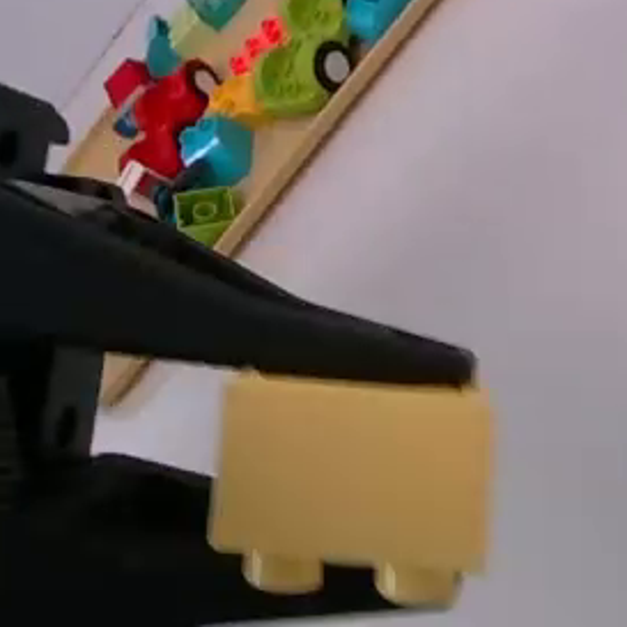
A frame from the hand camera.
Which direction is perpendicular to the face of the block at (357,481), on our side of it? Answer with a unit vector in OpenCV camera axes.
x=-0.02, y=0.02, z=-1.00
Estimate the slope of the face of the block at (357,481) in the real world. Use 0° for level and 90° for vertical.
52 degrees
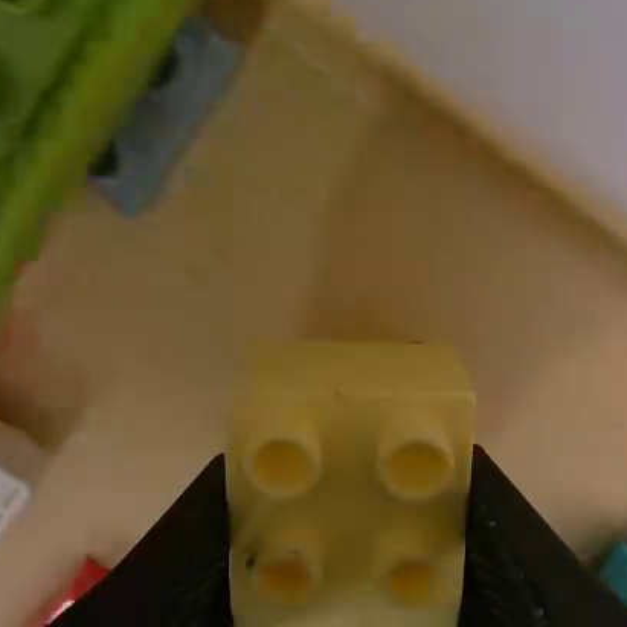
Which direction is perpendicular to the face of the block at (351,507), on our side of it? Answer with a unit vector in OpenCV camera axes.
x=-0.02, y=0.17, z=-0.98
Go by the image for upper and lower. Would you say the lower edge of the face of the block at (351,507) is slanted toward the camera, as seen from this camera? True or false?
false
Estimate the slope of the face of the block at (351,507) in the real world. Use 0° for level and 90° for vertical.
10 degrees
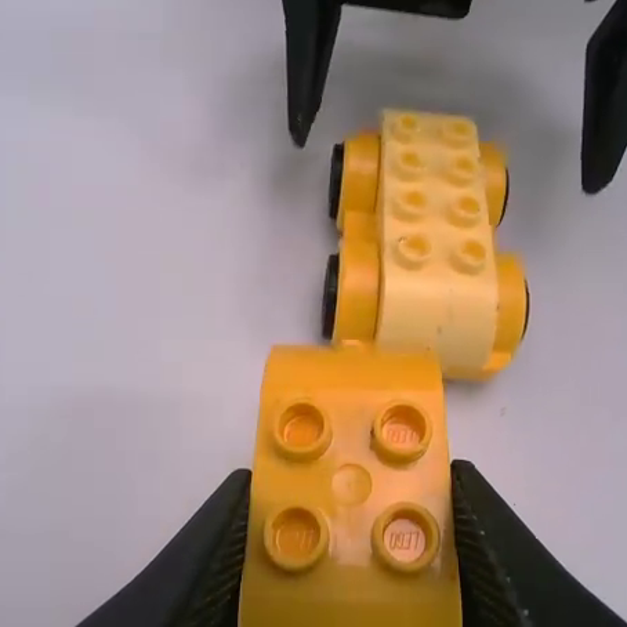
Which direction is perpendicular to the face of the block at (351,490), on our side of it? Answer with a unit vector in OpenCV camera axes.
x=-0.04, y=-0.52, z=-0.85
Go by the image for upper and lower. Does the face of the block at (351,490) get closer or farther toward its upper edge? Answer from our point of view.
farther
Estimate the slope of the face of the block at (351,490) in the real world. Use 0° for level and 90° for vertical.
6 degrees
